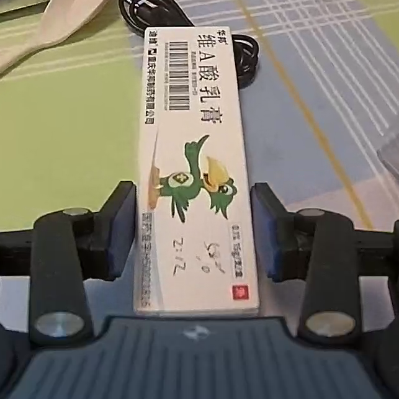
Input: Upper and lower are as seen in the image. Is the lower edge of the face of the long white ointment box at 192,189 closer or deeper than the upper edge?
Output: closer
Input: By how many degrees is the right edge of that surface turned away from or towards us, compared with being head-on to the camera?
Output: 2 degrees towards
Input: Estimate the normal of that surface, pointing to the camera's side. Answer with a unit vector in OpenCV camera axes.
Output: (-0.01, -0.35, -0.94)
